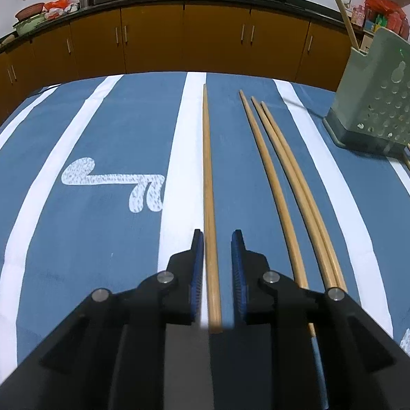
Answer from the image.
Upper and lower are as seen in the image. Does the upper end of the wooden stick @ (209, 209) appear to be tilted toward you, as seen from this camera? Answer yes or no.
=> No.
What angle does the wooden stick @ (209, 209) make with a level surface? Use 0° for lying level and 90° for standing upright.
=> 1°.
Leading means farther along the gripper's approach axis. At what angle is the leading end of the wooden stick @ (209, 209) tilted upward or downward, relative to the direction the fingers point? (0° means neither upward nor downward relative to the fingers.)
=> 36° upward.
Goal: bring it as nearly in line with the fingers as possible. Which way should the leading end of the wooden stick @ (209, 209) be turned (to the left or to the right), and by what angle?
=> Turn it 4° to the right.
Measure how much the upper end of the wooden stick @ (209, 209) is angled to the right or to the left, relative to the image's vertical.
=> 3° to the left.
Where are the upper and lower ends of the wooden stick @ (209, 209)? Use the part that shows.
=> (204, 84) and (216, 332)
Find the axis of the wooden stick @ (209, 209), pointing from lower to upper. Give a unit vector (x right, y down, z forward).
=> [-0.02, -0.83, 0.55]
